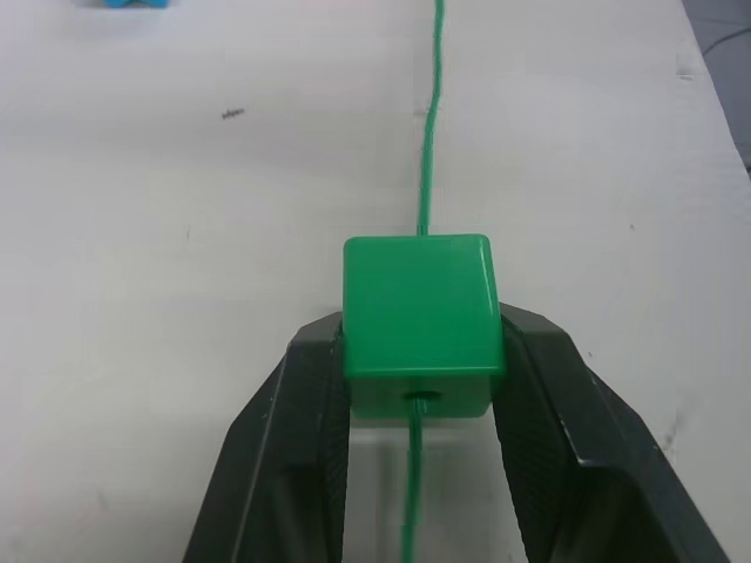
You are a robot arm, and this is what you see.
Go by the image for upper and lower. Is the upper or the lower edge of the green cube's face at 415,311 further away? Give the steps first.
Normal (right, down, forward): (-0.06, -0.49, -0.87)
Result: Upper
